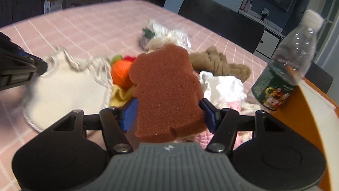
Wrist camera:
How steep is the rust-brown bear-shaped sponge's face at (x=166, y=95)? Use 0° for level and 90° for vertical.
30°.
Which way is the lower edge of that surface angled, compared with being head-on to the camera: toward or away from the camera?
Toward.
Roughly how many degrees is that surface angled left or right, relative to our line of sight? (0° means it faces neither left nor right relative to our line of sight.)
Left by 12°.
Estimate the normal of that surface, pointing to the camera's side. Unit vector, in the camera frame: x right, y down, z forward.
[-0.16, -0.55, -0.82]
